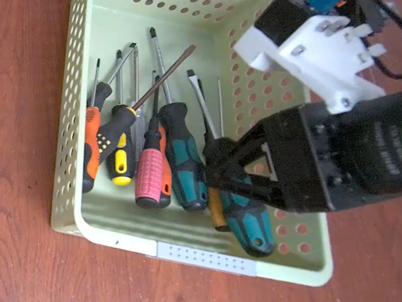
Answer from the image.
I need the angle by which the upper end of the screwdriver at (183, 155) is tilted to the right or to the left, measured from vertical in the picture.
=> to the left by 14 degrees
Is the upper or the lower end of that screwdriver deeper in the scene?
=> the upper end
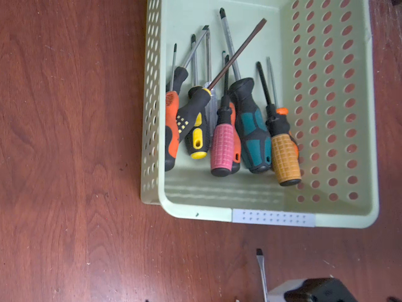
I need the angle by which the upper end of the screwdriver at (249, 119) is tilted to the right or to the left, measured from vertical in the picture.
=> to the left by 14 degrees
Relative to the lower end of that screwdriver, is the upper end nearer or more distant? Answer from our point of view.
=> more distant
